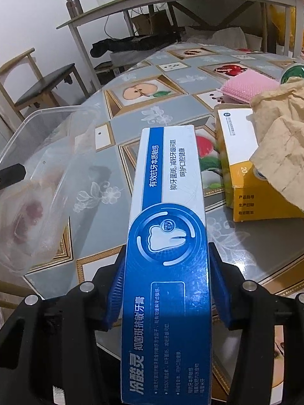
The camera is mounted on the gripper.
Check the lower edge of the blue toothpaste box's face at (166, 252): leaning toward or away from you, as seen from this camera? toward
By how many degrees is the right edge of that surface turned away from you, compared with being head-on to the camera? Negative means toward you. -6
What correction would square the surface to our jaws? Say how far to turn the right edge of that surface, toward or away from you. turn it away from me by 6°
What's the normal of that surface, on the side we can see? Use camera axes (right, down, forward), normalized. (-0.17, -0.54, -0.82)
